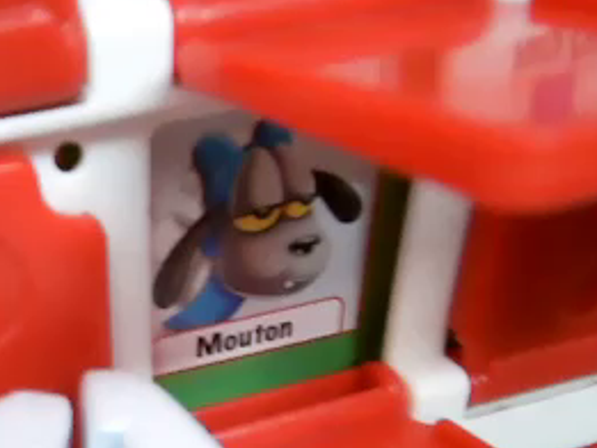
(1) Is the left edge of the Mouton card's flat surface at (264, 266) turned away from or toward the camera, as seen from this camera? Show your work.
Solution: Normal (right, down, forward): (0.52, 0.38, -0.76)
Result: toward the camera
